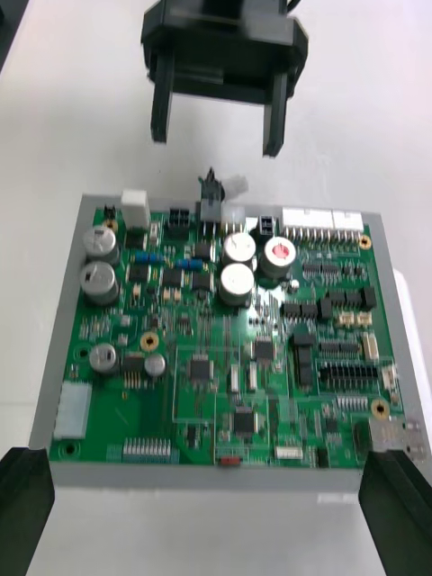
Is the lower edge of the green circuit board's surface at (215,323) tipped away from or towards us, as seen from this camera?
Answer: towards
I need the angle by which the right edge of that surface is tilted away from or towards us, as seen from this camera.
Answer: 5 deg away
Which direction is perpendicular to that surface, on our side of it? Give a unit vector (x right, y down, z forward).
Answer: x=0.08, y=-0.41, z=-0.91
